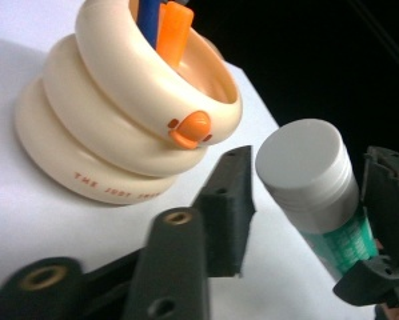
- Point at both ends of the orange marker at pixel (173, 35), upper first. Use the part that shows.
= (181, 4) and (167, 65)
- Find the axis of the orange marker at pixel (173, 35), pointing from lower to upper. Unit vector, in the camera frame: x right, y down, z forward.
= (0.25, -0.86, -0.45)
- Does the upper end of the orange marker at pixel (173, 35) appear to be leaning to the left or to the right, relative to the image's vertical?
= To the right
